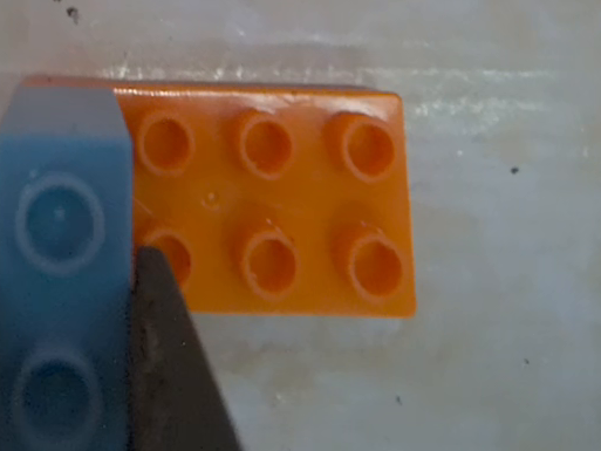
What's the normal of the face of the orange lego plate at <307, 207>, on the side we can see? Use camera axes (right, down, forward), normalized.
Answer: [0.24, 0.20, -0.95]
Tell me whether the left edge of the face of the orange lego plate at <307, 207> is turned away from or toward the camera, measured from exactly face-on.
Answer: Toward
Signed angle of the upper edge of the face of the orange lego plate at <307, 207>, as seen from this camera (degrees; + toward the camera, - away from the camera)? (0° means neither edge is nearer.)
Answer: 11
